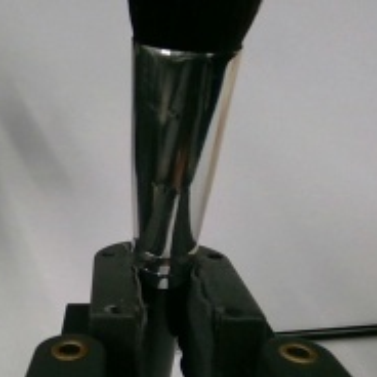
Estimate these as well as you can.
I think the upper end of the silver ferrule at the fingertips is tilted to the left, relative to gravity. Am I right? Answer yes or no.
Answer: No
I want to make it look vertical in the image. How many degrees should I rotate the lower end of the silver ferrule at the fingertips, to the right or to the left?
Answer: Turn it right by 6 degrees
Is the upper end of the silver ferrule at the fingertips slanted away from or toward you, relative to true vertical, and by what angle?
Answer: Away by 18 degrees
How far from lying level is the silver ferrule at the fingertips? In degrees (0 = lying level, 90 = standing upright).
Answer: 69 degrees
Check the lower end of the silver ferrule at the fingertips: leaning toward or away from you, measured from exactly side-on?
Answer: Away
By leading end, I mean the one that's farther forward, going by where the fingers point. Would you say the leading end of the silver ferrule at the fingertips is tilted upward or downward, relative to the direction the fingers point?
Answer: Down
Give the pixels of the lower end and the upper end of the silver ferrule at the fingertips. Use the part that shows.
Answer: 162,288 and 185,46
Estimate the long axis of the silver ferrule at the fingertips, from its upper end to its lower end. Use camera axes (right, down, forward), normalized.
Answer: [-0.10, 0.84, 0.53]
